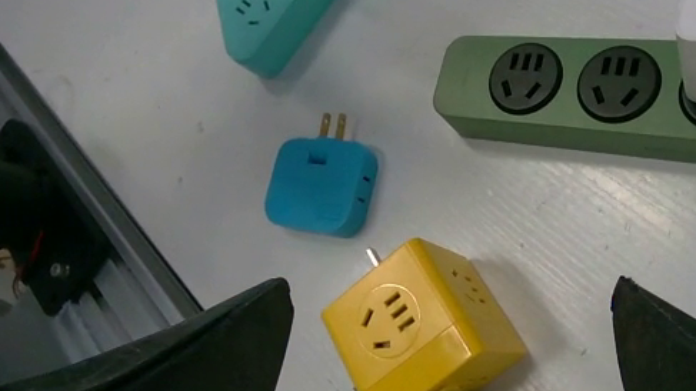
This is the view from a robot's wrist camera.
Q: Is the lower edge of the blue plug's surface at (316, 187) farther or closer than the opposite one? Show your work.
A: Normal (right, down, forward): [-0.56, -0.26, -0.79]
Result: Closer
